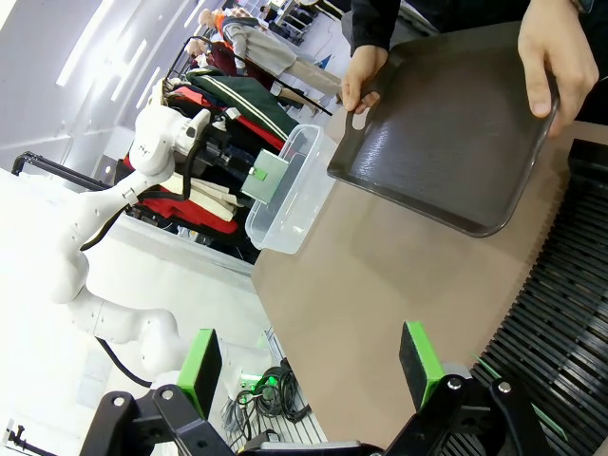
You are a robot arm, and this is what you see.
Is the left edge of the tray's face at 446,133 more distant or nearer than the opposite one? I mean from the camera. more distant
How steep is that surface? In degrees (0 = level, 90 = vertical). 2°
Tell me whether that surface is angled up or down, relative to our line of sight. up
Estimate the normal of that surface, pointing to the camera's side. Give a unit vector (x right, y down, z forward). x=-0.84, y=-0.35, z=-0.41
